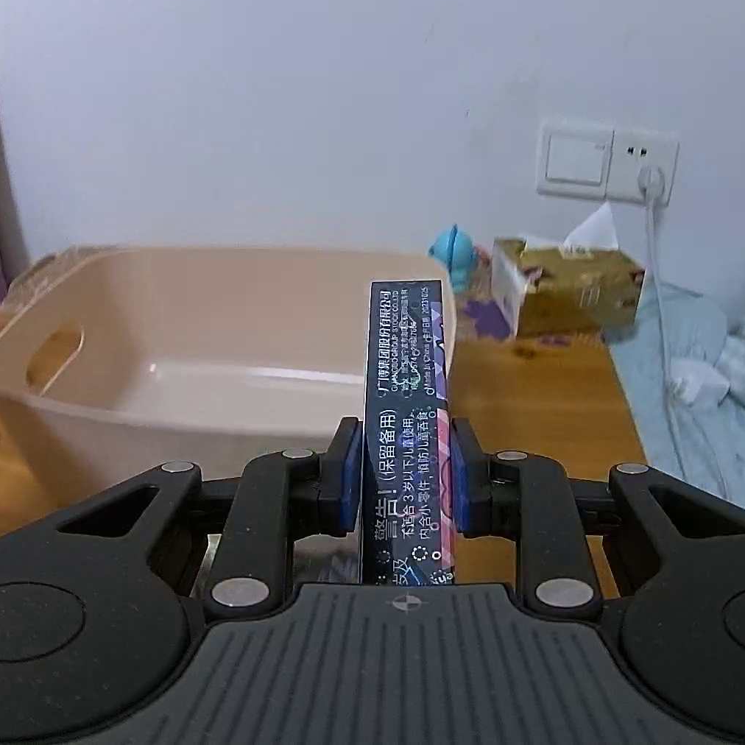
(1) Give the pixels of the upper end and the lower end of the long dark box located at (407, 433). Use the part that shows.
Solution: (409, 279) and (405, 585)
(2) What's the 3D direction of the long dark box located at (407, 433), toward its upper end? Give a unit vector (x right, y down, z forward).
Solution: (0.05, -0.77, 0.64)
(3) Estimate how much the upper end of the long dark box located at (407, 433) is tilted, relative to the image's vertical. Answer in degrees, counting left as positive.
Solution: -1
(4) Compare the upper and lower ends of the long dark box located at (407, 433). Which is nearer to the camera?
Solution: the lower end
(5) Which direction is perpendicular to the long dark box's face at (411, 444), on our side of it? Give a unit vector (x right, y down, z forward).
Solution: (-0.13, -0.63, -0.76)
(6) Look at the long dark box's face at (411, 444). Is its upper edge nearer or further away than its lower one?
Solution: further away
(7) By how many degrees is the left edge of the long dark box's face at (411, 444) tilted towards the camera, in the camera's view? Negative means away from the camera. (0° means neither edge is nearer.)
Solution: -5
